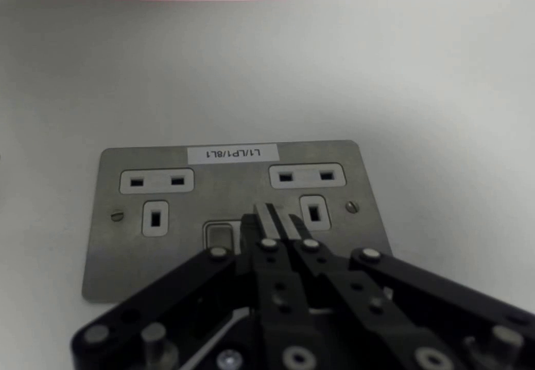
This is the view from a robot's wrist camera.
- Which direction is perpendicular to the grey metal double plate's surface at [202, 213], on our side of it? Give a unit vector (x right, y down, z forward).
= x=0.14, y=-0.51, z=-0.85
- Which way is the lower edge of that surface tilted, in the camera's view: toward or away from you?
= toward
